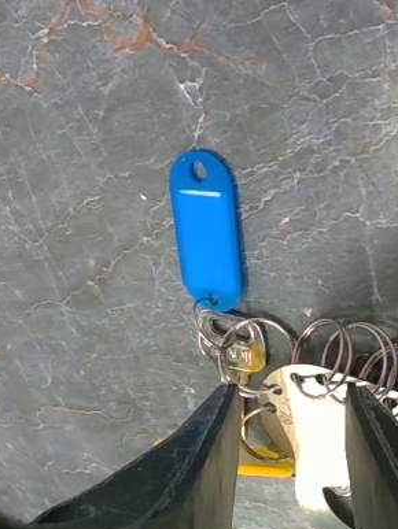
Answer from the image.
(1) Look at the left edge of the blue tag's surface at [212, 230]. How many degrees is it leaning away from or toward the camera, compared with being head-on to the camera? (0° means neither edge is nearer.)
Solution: Away from the camera by 35°
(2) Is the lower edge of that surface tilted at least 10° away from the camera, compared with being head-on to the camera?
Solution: Yes
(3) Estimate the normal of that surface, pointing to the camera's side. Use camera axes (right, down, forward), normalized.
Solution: [-0.56, 0.32, -0.76]
